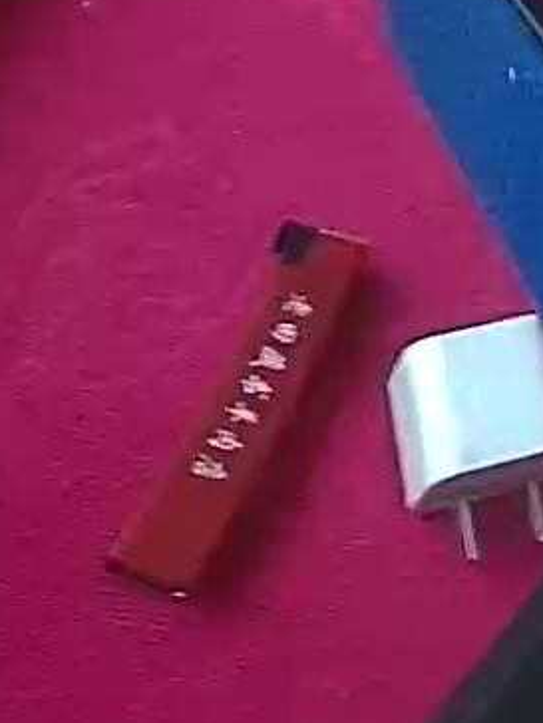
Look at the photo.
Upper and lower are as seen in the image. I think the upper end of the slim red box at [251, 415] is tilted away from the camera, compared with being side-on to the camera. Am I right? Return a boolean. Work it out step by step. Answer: Ends: upper [339, 232]; lower [152, 590]
Axis, lower to upper (right, down, forward): x=0.36, y=-0.85, z=0.39
Result: True
